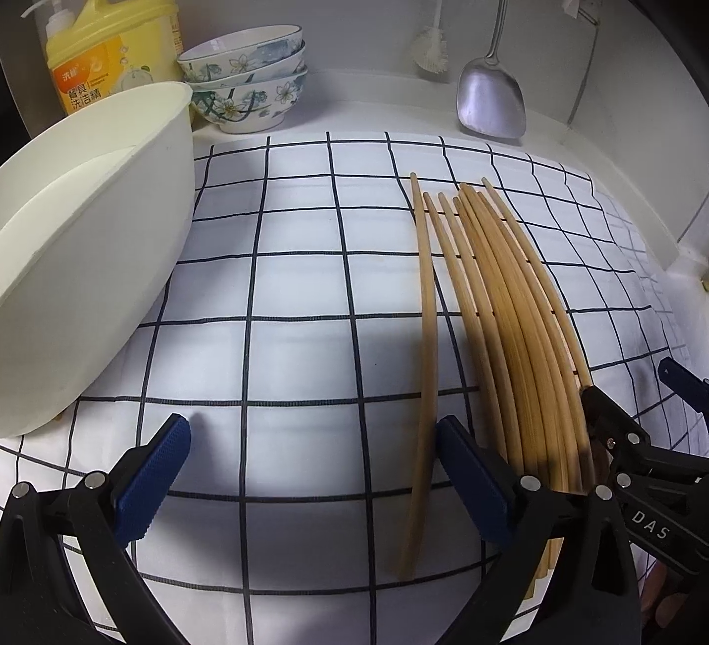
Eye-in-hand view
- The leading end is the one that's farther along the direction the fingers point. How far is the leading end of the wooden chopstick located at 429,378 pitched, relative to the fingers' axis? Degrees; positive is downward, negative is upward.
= -46
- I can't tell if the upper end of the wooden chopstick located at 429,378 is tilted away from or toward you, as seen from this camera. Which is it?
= Away from me.
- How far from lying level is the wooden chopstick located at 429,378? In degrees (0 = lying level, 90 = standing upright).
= 0°.
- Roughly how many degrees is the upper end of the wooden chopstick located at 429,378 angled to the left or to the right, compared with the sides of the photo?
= 1° to the right.
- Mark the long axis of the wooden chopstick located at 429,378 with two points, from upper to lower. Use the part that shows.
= 415,173 and 405,580
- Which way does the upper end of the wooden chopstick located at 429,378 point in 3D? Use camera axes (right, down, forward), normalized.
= (0.10, -0.85, 0.51)
